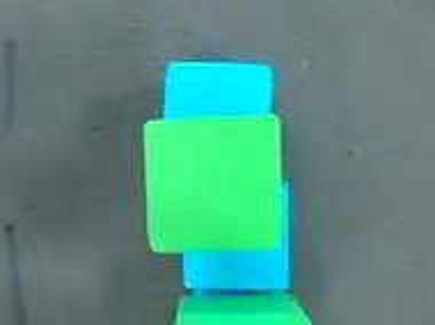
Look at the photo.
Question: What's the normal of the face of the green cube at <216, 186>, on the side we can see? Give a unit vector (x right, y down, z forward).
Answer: x=-0.10, y=0.01, z=-0.99

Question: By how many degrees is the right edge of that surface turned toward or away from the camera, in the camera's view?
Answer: 6 degrees toward the camera.

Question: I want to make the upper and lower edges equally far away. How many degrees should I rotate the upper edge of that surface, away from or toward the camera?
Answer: Turn it 3 degrees away from the camera.

